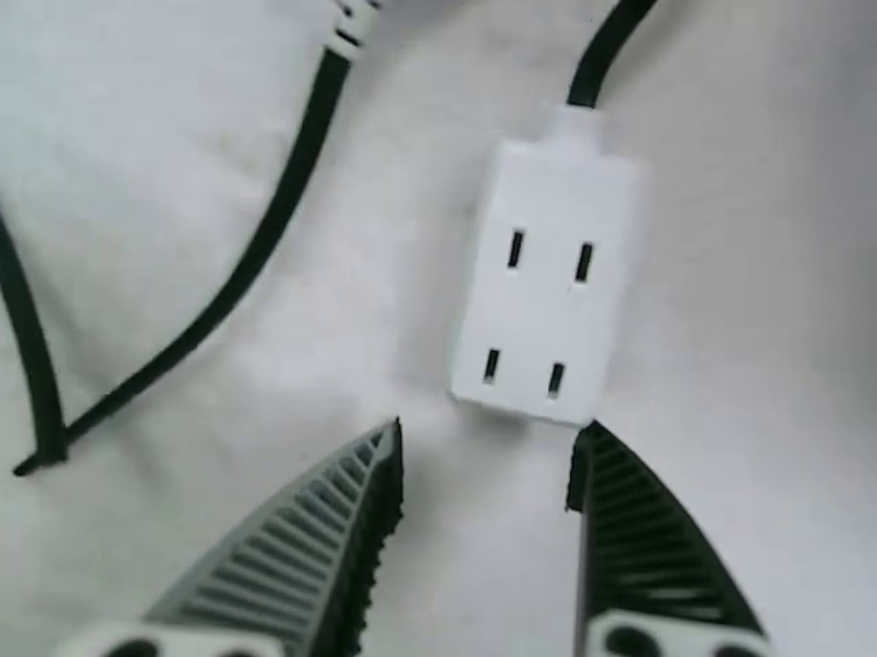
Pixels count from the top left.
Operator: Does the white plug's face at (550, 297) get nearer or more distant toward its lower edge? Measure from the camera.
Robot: More distant.
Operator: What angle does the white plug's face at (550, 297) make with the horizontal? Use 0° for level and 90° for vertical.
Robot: 8 degrees.
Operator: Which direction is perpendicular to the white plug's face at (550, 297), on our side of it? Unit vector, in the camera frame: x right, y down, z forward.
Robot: x=-0.12, y=0.19, z=-0.97
